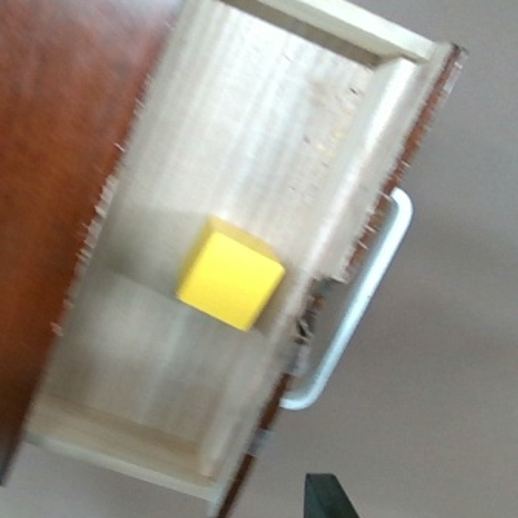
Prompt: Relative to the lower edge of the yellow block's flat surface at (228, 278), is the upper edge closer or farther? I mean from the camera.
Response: Closer

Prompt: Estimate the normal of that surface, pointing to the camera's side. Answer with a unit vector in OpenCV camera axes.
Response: [0.17, 0.28, -0.94]

